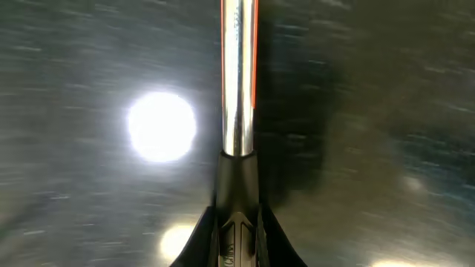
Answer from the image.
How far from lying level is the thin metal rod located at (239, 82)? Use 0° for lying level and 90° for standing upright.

4°

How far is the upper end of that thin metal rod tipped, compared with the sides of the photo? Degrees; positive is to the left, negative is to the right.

-1

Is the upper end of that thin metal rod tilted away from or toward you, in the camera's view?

toward

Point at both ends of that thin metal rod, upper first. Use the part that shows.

(240, 0) and (238, 156)

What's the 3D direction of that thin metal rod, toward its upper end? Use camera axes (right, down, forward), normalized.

x=0.01, y=-0.94, z=-0.34

